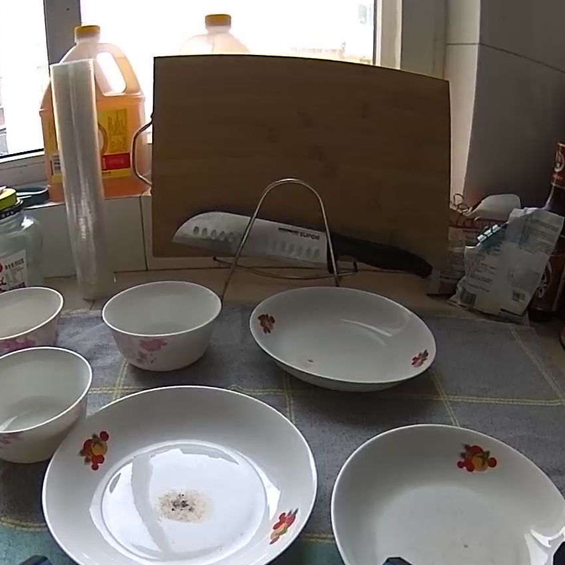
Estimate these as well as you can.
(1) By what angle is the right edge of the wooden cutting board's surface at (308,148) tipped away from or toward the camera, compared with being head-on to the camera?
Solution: Away by 9 deg
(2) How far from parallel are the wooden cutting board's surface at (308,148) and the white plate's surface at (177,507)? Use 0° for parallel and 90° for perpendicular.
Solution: 71 deg
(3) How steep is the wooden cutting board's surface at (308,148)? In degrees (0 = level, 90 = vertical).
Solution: 72 deg
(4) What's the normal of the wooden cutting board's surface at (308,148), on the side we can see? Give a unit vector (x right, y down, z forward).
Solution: (0.10, 0.11, -0.99)
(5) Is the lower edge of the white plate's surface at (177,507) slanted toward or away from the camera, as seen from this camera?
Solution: Toward
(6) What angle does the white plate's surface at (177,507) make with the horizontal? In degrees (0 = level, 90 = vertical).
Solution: 0 deg
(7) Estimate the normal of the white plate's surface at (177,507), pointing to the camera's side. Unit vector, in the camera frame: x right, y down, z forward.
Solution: (0.05, -0.90, -0.42)
